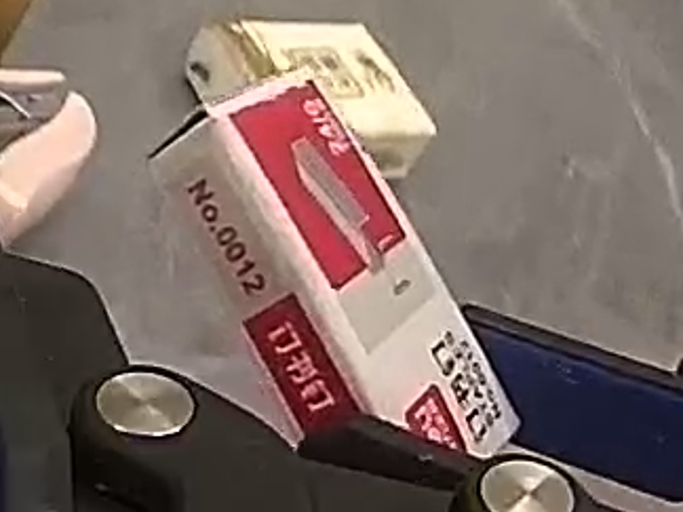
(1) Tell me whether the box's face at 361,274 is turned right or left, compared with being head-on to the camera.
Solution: right
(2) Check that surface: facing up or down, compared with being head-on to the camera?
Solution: up
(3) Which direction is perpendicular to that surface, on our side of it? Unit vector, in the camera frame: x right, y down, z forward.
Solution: x=0.75, y=-0.40, z=-0.52
